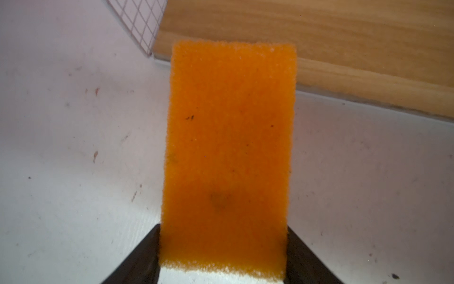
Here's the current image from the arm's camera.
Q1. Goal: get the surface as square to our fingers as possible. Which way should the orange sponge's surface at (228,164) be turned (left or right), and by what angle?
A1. Turn it right by 4°.

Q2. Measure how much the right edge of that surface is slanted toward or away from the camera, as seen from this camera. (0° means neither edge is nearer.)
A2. Away by 1°.

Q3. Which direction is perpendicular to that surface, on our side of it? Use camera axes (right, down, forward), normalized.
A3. (0.00, -0.02, -1.00)

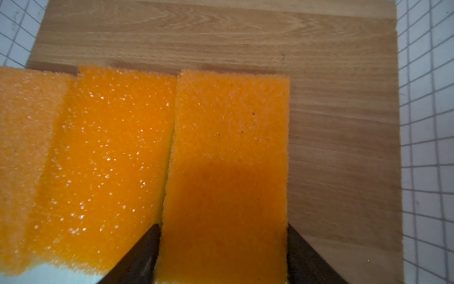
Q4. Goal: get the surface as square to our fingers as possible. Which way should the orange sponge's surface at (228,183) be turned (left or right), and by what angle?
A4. Turn it right by 3°.

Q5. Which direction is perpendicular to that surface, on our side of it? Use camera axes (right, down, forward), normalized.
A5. (0.01, -0.16, -0.99)

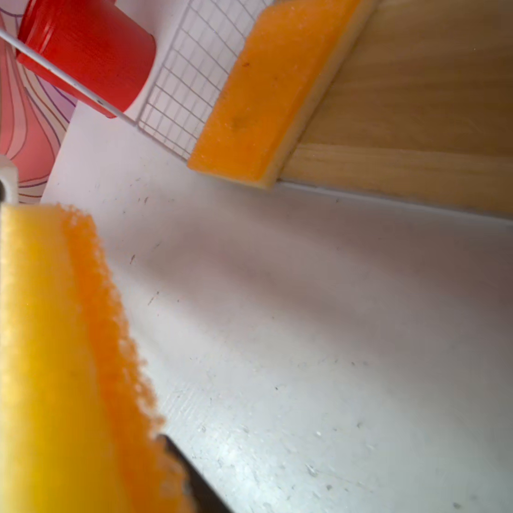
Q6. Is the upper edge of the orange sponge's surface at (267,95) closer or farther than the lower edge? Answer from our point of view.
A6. Farther.

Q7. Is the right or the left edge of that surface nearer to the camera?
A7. Right.

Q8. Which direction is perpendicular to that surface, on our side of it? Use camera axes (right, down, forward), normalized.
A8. (-0.47, -0.26, -0.84)

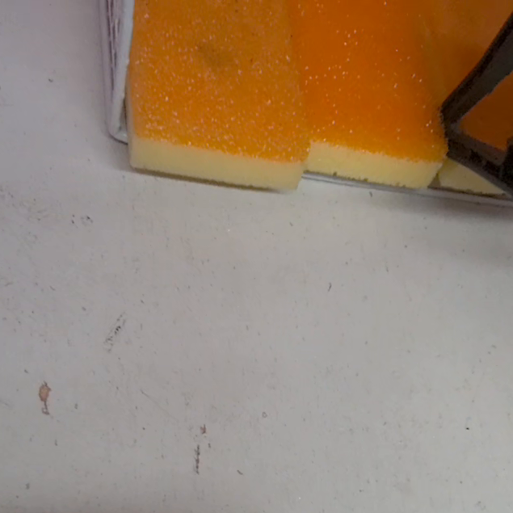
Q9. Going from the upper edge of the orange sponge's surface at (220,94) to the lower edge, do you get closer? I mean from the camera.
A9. Yes.

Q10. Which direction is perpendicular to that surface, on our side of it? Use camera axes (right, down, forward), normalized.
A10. (0.32, -0.53, -0.79)

